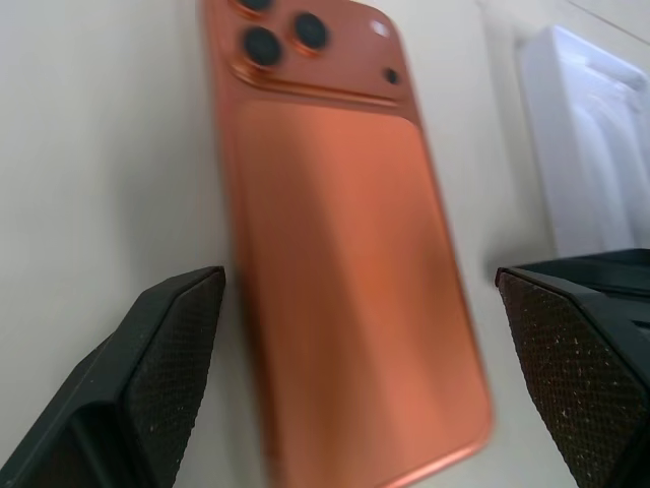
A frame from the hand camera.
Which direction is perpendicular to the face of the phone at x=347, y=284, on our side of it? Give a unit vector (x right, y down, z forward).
[0.49, -0.25, -0.83]
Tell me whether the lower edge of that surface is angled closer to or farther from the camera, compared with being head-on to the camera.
closer to the camera
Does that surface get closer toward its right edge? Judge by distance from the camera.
no
